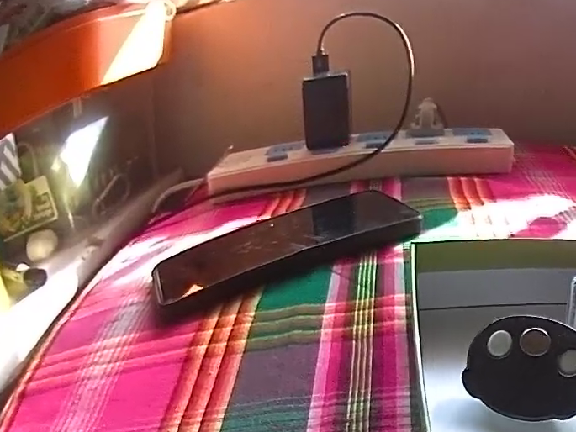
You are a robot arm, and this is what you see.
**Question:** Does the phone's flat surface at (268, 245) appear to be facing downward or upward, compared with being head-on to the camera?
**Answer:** upward

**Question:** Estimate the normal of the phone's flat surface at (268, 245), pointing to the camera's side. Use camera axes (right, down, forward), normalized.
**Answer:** [-0.17, -0.93, -0.33]

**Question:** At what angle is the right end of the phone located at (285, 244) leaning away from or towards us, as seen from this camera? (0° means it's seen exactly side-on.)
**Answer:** 11 deg away from us

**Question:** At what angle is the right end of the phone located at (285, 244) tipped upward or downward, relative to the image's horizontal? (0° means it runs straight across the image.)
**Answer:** 18 deg upward

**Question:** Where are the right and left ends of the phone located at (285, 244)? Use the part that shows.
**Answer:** (420, 208) and (154, 295)

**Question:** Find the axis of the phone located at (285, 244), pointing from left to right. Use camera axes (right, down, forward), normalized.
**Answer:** [0.95, -0.24, 0.20]

